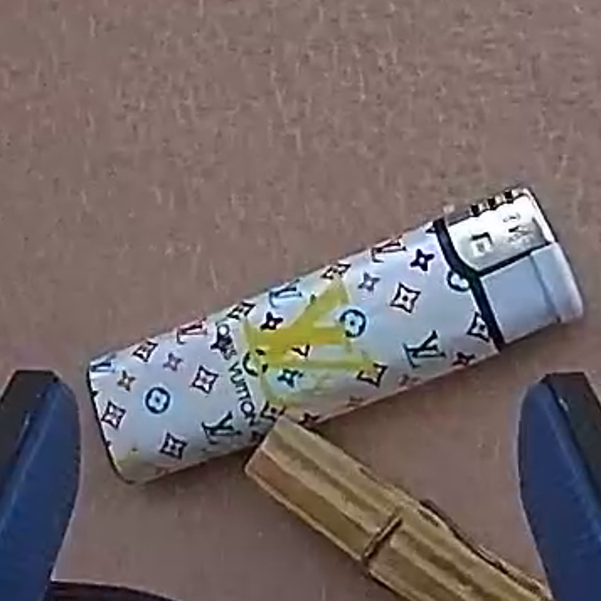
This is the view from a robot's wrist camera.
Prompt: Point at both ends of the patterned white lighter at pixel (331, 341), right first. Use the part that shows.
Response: (561, 241) and (97, 433)

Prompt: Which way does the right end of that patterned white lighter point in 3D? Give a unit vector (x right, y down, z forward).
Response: [0.89, -0.38, -0.26]

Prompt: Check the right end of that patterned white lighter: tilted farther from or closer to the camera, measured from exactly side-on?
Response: Closer to the camera

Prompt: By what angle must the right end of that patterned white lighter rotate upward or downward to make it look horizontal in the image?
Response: Turn it 22 degrees downward

